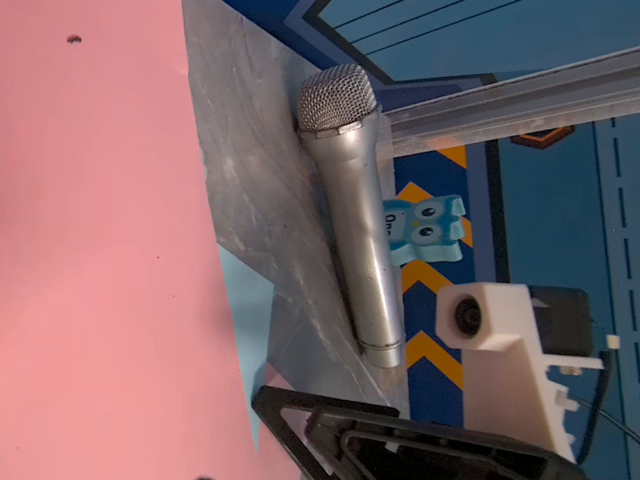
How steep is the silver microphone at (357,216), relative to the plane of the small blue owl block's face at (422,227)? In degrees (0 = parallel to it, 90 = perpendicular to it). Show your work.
Ends: upper (328,69); lower (386,367)
Axis, lower to upper (right, down, forward): (-0.18, -0.85, -0.49)
Other normal: (-0.32, -0.63, -0.71)
Result: 70°

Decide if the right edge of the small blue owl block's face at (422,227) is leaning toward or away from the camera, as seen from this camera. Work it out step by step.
Normal (right, down, forward): (-0.32, -0.63, -0.71)
Result: toward

